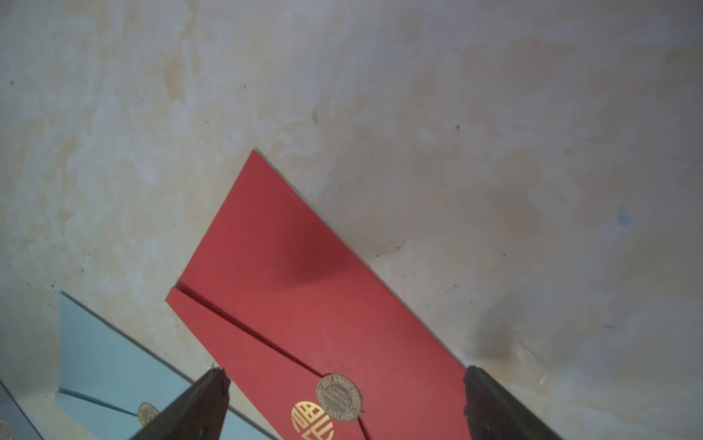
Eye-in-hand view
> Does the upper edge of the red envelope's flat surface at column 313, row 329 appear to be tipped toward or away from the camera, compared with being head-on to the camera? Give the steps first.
Normal (right, down, forward): x=-0.28, y=0.13, z=-0.95
Result: toward
